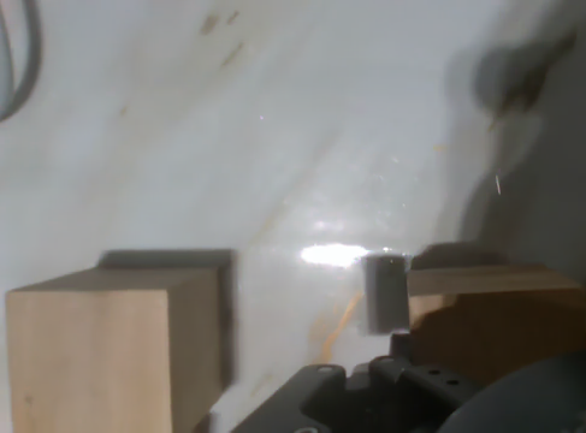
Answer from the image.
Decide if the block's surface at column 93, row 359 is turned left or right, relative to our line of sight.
Left.
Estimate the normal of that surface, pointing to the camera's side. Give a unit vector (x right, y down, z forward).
x=-0.19, y=0.07, z=-0.98
